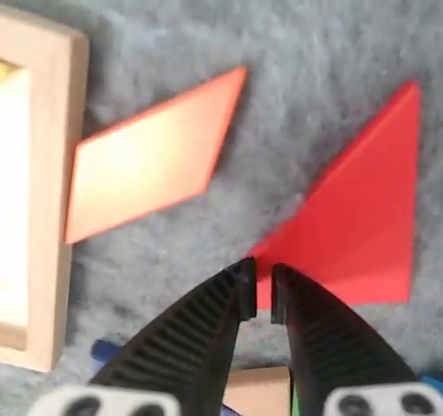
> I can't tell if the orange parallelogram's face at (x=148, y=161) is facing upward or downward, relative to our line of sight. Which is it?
Downward
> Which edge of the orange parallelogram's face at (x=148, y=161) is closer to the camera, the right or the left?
The right edge
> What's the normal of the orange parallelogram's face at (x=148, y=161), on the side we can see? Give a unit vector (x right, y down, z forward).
(-0.17, 0.48, -0.86)
